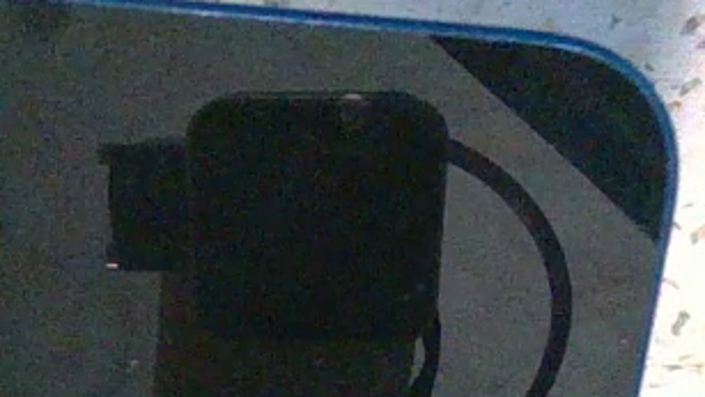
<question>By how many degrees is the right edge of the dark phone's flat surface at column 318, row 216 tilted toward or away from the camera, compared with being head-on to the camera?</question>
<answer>3 degrees away</answer>
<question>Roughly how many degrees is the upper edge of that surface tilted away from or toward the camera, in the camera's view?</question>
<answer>0 degrees</answer>
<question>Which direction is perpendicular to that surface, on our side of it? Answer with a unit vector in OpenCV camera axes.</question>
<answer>x=0.09, y=-0.02, z=-1.00</answer>
